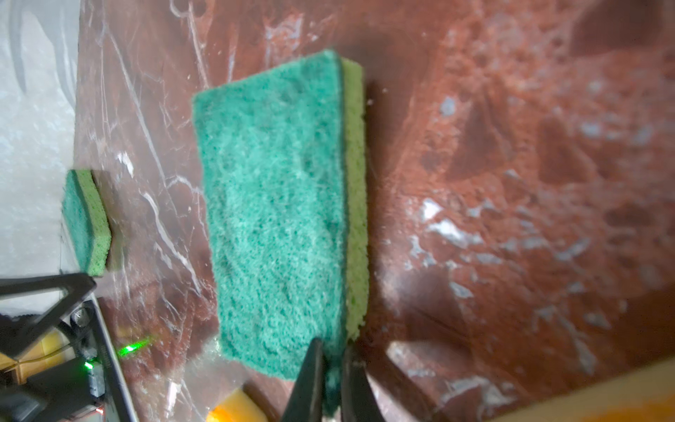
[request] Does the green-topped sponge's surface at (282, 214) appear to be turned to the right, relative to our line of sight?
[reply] No
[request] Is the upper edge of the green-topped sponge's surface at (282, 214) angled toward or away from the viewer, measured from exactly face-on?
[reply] Toward the viewer
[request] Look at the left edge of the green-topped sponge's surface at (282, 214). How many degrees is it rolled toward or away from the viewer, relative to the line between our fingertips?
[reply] 29° away from the viewer
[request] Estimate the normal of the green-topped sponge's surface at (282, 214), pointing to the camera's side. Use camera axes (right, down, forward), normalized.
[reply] (-0.44, 0.10, -0.89)
